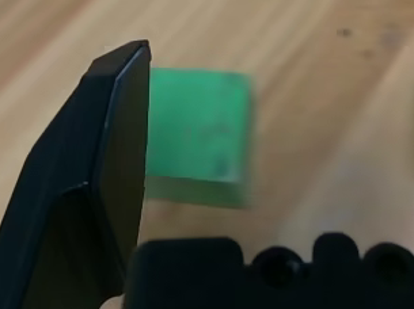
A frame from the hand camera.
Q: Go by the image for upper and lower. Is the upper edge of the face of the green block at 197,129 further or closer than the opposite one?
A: Further
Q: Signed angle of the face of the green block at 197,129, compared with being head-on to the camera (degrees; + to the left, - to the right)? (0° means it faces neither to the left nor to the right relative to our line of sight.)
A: 11
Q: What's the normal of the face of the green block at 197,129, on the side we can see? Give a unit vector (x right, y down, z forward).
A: (-0.16, -0.30, -0.94)
